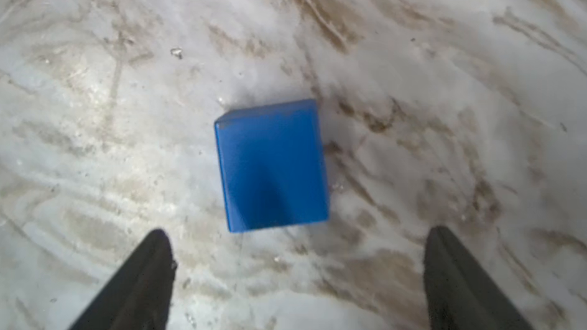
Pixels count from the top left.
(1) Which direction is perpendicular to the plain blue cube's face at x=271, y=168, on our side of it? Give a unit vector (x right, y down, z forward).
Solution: [-0.10, 0.29, -0.95]
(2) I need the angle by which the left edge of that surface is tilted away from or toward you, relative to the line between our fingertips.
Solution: 6° away.
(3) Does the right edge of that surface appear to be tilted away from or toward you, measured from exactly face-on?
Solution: Toward.
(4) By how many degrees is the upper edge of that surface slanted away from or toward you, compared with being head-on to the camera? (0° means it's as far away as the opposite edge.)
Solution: 18° toward.
